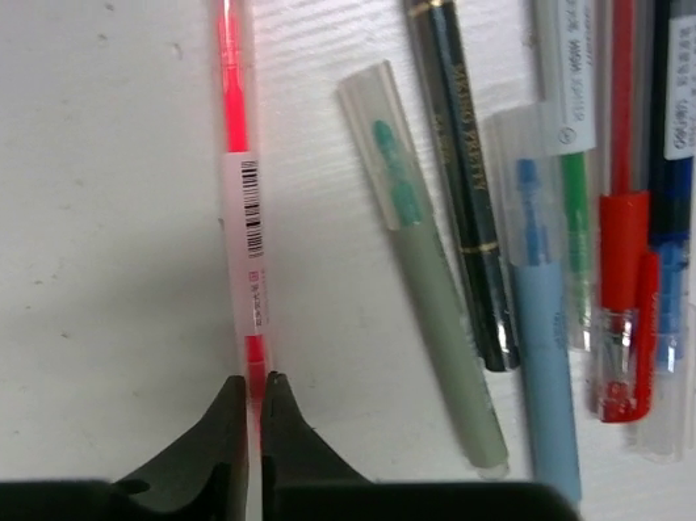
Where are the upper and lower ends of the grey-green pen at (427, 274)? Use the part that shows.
(362, 70) and (490, 478)
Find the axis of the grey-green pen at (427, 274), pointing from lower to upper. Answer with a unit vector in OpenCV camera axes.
(-0.33, -0.92, -0.20)
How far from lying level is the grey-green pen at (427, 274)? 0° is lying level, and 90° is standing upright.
2 degrees
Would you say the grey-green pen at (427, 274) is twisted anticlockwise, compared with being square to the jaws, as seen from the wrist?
yes
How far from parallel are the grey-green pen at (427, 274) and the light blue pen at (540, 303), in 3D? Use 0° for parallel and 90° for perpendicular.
8 degrees
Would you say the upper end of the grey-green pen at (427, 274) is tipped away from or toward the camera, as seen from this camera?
toward
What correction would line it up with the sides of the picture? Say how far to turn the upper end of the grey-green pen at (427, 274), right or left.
turn it right by 17 degrees
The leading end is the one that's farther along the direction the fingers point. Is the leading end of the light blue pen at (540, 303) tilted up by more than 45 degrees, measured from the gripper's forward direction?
yes
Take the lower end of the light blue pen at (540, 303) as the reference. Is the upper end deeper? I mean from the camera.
no
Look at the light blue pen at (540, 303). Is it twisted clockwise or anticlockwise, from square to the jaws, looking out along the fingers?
anticlockwise
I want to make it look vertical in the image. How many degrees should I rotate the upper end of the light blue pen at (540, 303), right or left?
turn it right by 5 degrees
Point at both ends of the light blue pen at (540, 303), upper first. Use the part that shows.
(520, 107) and (557, 502)
